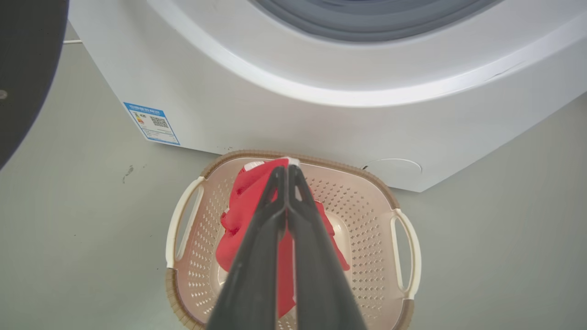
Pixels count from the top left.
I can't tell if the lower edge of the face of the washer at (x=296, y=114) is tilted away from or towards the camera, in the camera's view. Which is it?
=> Away from the camera.
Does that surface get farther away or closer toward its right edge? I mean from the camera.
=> Closer.
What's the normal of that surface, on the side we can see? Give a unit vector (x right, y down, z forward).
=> (-0.14, 0.86, -0.50)
